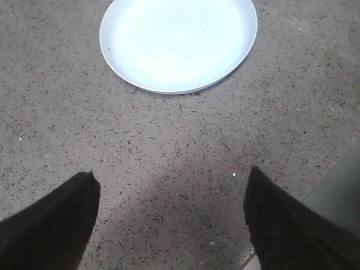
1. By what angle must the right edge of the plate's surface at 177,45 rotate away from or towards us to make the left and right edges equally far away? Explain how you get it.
Normal (right, down, forward): x=-0.09, y=-0.42, z=-0.90
Result: Turn it 7 degrees away from us
